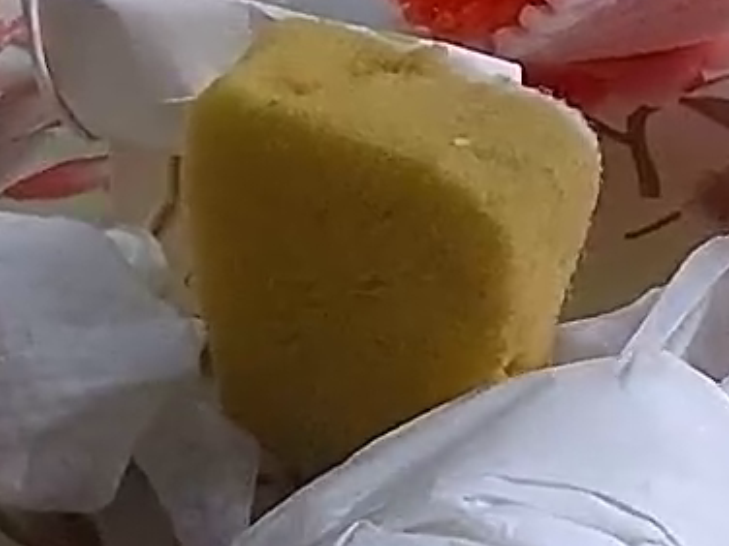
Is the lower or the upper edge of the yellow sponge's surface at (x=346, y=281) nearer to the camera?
Upper.
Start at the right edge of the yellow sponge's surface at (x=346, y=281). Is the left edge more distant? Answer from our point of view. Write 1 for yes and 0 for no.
1
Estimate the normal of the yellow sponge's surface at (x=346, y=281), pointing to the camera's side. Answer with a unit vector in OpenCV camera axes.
[-0.51, 0.48, -0.71]
